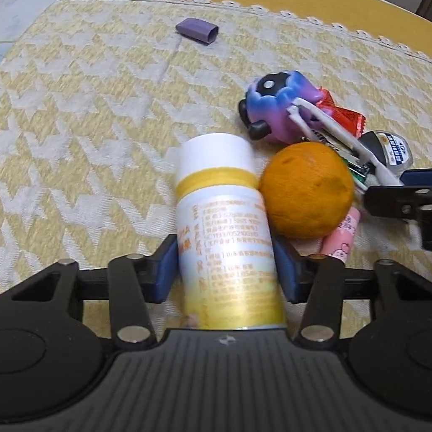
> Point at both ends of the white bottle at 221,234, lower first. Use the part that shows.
231,333 and 213,133
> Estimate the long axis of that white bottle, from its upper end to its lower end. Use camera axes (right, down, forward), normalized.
[0.07, 0.90, -0.43]
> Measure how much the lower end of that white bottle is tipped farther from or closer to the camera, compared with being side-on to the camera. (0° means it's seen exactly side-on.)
25 degrees closer.
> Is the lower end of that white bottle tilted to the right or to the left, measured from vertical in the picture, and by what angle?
5 degrees right.
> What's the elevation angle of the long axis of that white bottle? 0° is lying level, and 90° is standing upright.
1 degree.
